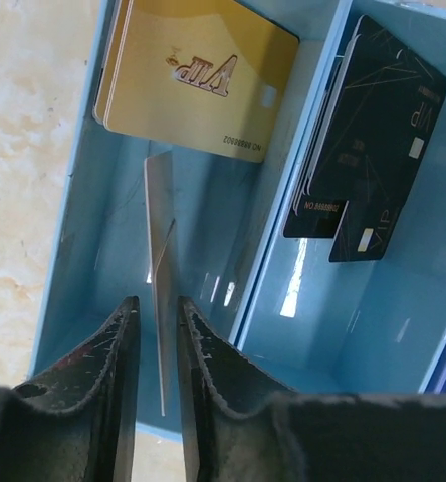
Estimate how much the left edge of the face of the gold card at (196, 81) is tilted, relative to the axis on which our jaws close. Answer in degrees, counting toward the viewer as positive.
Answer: 35
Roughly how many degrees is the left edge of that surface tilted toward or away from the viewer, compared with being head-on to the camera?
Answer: 39° toward
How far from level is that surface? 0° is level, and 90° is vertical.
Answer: 40°
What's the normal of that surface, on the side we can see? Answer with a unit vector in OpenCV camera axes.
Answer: (0.66, 0.37, -0.65)
